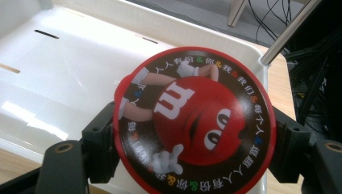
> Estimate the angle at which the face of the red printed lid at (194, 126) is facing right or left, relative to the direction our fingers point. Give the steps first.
Normal (right, down, forward): [0.00, -0.24, -0.97]
Fingers: [-0.01, -0.31, 0.95]
Result: 1° left.
